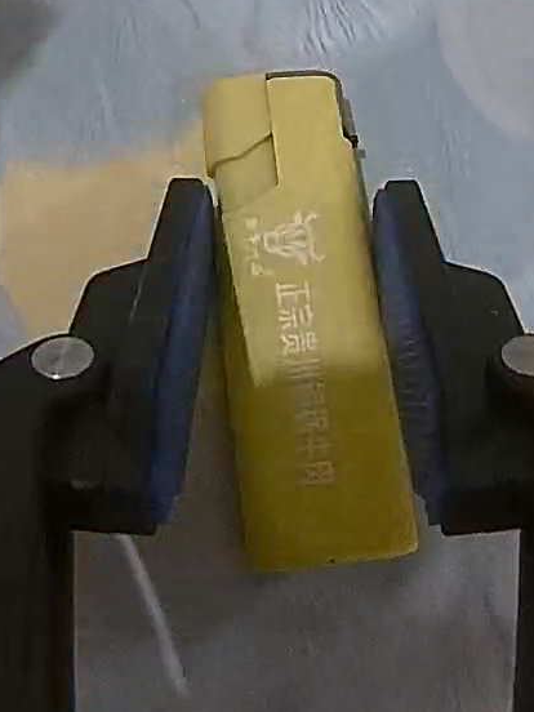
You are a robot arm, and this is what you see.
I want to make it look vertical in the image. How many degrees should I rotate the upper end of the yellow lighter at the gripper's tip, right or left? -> Turn it 7 degrees right.
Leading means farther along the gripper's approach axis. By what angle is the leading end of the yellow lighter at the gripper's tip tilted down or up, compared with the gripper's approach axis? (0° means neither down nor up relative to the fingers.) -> 42 degrees up.
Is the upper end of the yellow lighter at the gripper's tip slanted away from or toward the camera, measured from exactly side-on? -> Away.
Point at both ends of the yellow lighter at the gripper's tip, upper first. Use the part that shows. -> [271, 71] and [333, 567]
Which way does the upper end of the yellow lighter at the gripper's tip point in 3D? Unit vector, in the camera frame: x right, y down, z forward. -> [-0.11, -0.99, 0.13]
